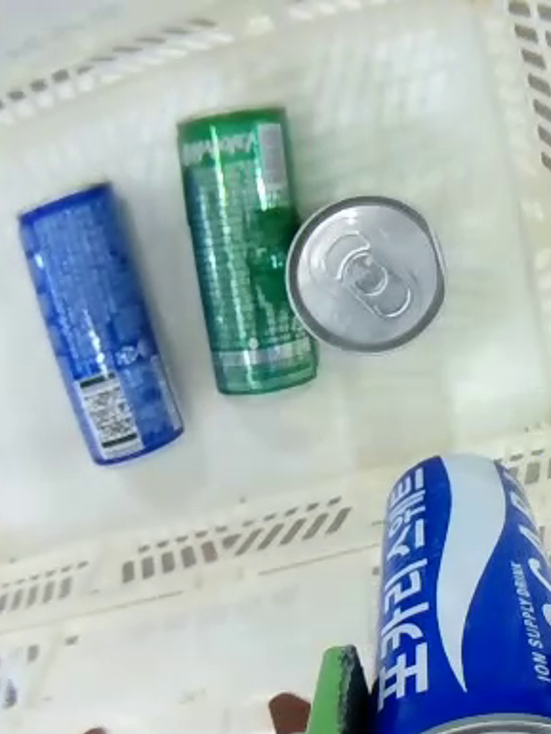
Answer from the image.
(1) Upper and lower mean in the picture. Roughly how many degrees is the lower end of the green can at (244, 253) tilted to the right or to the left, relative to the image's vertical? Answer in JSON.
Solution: {"direction": "right", "degrees": 7}
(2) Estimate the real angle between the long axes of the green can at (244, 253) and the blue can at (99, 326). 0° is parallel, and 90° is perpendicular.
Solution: 5°
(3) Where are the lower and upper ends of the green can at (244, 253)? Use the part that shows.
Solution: (264, 393) and (229, 112)
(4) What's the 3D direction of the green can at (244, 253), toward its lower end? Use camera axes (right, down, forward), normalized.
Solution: [0.15, 0.97, 0.20]
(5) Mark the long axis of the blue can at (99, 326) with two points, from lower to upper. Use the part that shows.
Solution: (137, 458) and (69, 193)
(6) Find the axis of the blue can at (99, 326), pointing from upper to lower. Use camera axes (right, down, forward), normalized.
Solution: [0.23, 0.96, 0.17]
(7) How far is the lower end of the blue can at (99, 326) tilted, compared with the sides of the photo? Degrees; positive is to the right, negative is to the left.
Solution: 14
